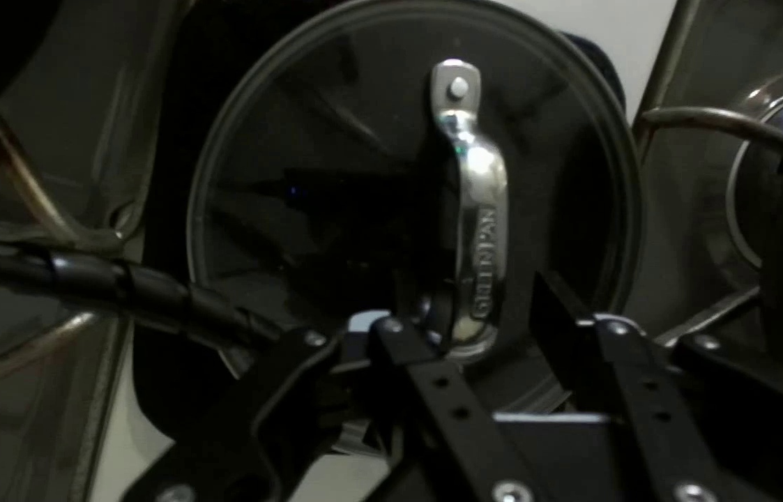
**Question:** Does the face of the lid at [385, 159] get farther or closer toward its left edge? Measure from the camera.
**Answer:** Closer

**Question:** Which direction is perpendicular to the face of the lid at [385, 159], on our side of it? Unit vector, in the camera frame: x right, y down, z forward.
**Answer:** x=0.18, y=0.21, z=-0.96

